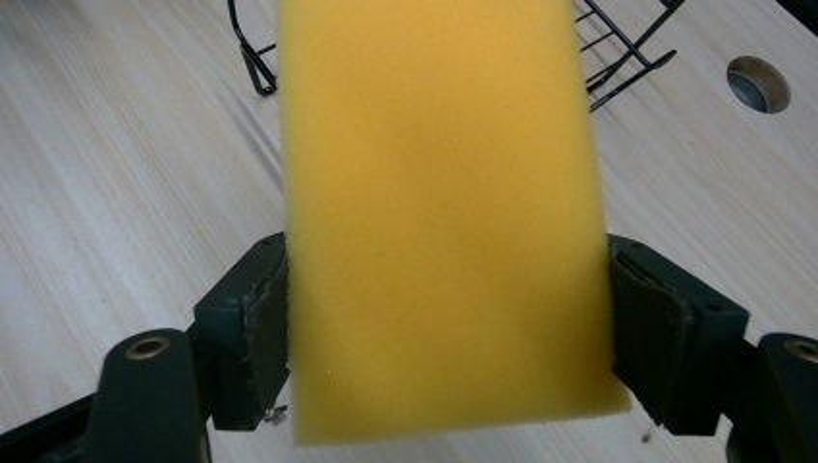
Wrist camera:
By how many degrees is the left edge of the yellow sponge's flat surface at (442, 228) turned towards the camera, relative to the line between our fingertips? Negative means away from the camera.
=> 0
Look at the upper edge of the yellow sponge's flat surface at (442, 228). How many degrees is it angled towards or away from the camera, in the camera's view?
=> 6 degrees away from the camera
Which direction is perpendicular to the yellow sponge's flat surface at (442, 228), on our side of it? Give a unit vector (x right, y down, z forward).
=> (0.02, -0.09, -1.00)
